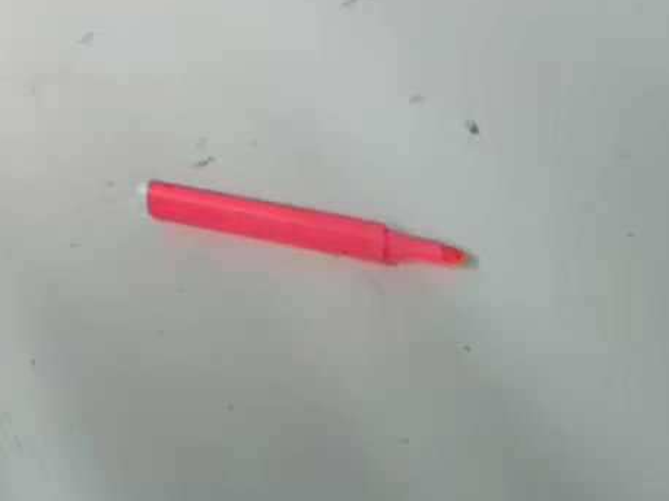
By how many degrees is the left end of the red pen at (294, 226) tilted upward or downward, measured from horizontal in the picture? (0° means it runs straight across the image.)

up by 11°

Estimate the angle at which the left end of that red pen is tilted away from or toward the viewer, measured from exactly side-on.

away by 5°

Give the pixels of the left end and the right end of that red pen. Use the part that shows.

(146, 198) and (465, 259)

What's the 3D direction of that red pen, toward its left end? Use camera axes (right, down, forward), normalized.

(-0.99, -0.11, 0.06)

